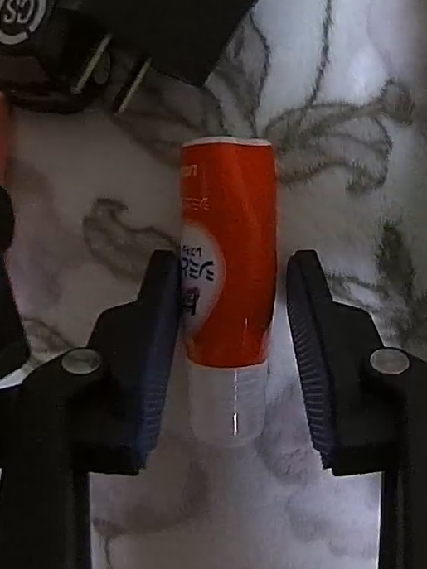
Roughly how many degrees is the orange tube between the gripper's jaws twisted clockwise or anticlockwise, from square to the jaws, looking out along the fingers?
1 deg clockwise.

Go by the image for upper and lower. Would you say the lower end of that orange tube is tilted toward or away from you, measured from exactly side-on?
Away.

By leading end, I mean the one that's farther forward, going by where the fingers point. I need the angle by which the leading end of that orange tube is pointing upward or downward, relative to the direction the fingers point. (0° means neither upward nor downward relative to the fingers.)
74 deg up.

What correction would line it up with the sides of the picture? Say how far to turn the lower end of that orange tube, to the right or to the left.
Turn it 1 deg right.

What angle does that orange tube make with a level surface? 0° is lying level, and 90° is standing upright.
9 deg.

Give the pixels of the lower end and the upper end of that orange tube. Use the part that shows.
x=225, y=445 and x=230, y=138

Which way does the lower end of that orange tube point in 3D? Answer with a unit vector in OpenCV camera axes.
x=-0.01, y=0.96, z=0.27

